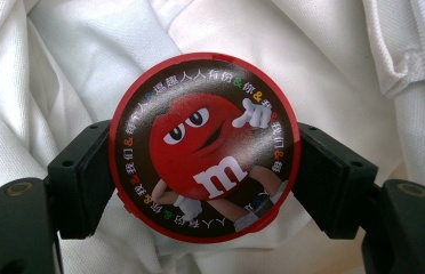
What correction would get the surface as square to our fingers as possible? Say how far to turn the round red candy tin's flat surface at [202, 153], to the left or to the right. Turn it 1° to the right.
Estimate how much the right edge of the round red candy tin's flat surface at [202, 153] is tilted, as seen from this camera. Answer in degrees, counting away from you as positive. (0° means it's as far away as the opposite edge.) 3
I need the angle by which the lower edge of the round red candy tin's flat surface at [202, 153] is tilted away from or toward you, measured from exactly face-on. 8° away from me.
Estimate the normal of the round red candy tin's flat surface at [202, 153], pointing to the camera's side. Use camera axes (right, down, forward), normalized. (0.09, 0.08, -0.99)
